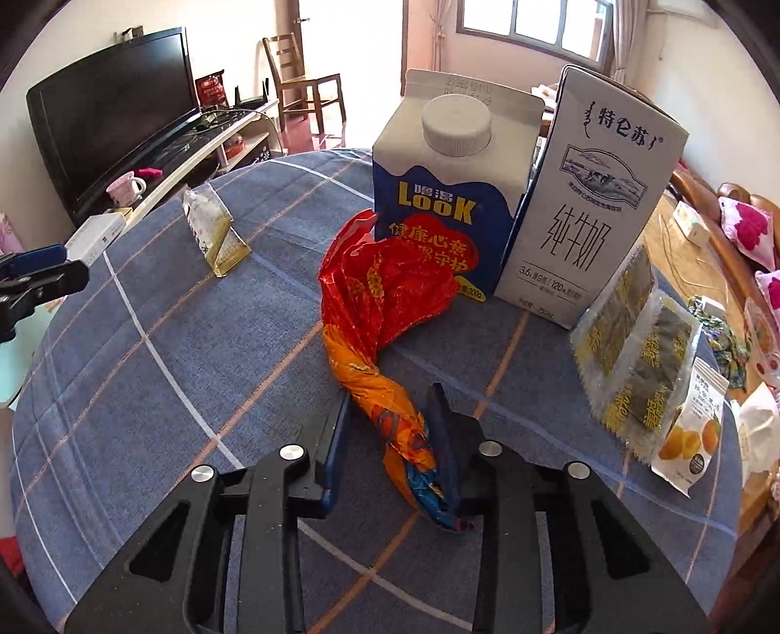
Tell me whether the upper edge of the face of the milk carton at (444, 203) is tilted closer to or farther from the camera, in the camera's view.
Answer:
closer
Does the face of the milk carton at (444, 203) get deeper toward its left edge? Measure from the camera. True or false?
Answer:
true
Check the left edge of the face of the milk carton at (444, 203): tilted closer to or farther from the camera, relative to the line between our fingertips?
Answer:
farther
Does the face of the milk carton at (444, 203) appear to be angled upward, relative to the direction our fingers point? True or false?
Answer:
false
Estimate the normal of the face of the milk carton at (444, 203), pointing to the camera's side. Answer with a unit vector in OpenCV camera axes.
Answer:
x=-0.43, y=0.71, z=-0.55
